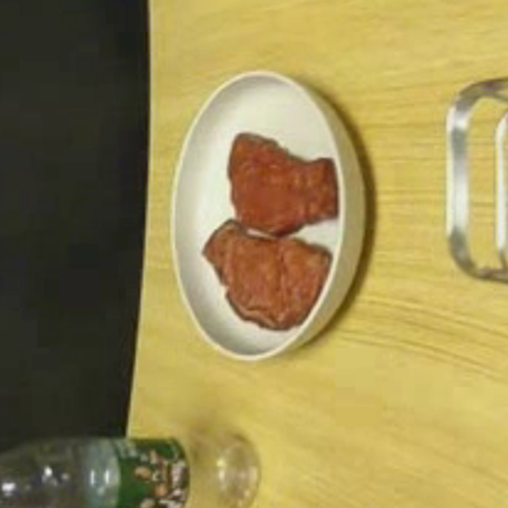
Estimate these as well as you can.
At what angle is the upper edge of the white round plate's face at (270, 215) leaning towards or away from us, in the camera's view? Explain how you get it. Normal (right, down, forward): x=-0.80, y=-0.04, z=-0.59
Result: 6 degrees away from us
